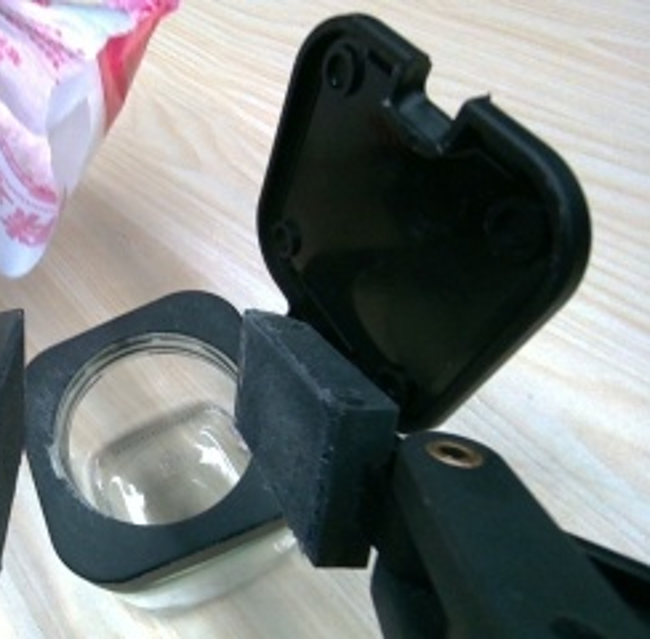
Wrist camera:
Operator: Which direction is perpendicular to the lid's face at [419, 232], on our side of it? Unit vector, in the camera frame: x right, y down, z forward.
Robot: (-0.84, 0.28, -0.46)
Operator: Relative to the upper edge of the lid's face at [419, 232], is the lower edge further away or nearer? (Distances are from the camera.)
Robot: Further away
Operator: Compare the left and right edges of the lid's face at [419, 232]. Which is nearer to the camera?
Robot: The right edge
